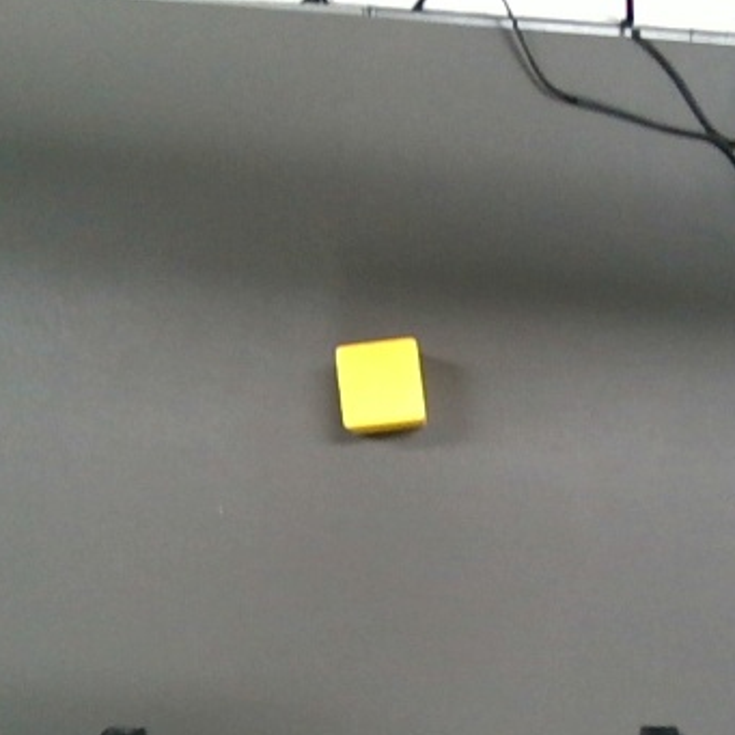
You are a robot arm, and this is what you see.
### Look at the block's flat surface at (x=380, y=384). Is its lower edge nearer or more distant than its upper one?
nearer

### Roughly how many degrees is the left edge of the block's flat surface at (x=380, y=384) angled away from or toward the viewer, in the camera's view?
away by 2°

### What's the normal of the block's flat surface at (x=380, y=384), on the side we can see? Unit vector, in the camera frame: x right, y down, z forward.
(-0.04, -0.18, -0.98)

